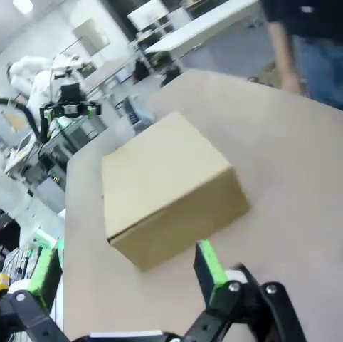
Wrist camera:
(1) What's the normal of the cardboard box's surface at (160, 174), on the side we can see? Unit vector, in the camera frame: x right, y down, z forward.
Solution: (-0.45, -0.71, -0.54)
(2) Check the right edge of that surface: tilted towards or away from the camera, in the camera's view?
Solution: Towards the camera.
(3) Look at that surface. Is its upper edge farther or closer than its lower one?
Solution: Farther.
